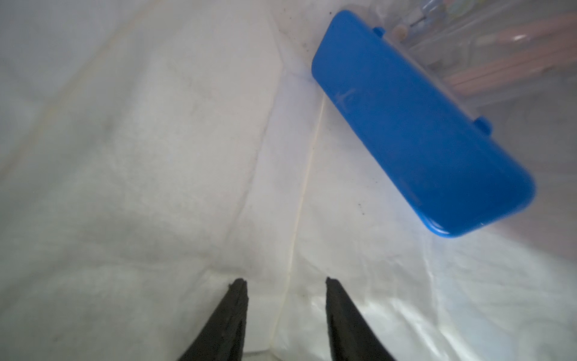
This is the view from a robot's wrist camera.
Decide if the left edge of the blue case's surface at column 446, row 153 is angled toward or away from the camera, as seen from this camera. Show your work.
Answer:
Normal (right, down, forward): [-0.75, 0.01, -0.67]
Result: Away
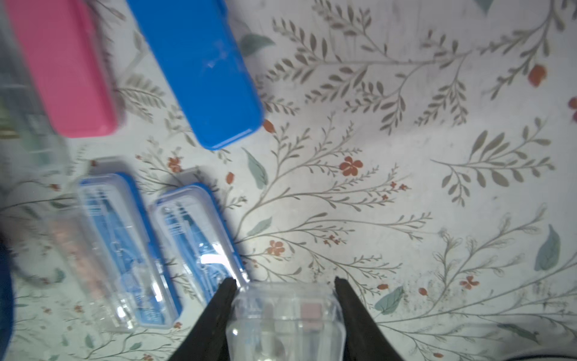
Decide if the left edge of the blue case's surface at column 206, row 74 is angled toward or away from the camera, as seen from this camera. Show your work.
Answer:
Normal (right, down, forward): [-0.15, 0.32, -0.94]
Result: Away
